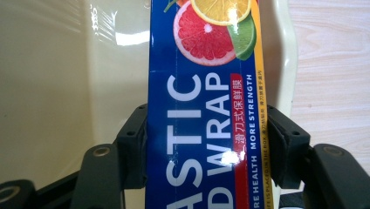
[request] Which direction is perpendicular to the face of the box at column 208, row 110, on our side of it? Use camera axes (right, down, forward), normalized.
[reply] (0.01, -0.12, -0.99)
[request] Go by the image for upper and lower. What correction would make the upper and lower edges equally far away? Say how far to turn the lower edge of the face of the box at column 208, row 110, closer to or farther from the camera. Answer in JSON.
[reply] {"turn": "farther", "degrees": 5}
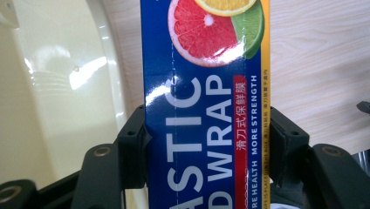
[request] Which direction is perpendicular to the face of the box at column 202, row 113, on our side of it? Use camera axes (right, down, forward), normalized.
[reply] (-0.01, 0.05, -1.00)
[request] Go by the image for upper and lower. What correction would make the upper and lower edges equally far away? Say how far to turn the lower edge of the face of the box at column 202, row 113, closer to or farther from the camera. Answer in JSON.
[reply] {"turn": "closer", "degrees": 6}
